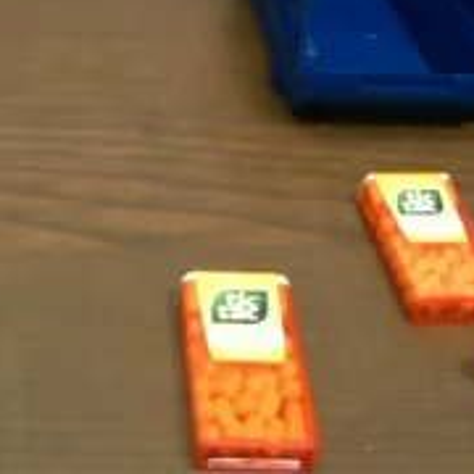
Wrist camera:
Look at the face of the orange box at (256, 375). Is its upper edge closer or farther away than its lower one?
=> Farther away
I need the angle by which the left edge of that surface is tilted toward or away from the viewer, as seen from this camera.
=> 10° toward
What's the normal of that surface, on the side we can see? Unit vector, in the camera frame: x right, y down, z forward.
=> (0.12, -0.67, -0.73)
